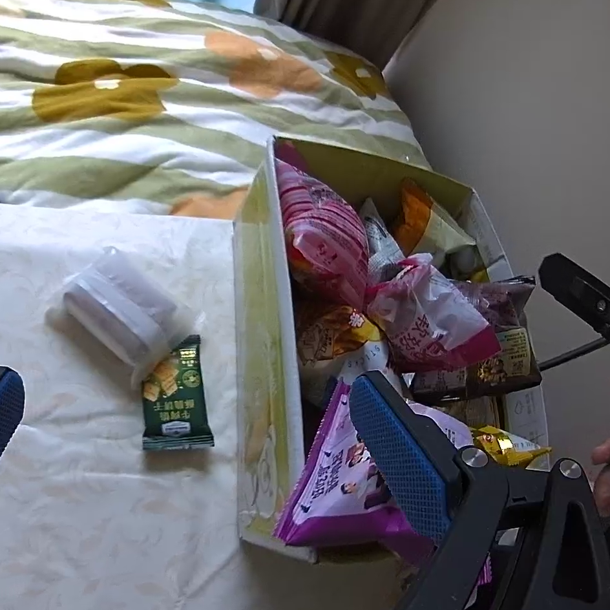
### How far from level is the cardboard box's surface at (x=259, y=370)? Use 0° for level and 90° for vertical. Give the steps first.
Normal (right, down, forward): [-0.92, -0.06, -0.38]
Up: [0.47, -0.41, -0.78]
Result: 83 degrees.

